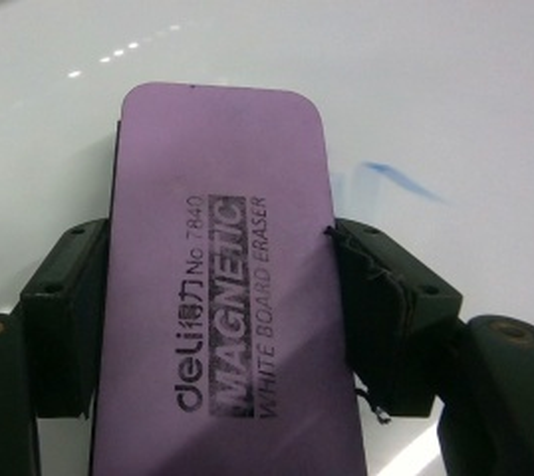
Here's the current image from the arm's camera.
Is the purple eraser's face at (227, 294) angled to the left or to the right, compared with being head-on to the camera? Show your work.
Normal (right, down, forward): x=0.25, y=-0.37, z=-0.90
Result: right
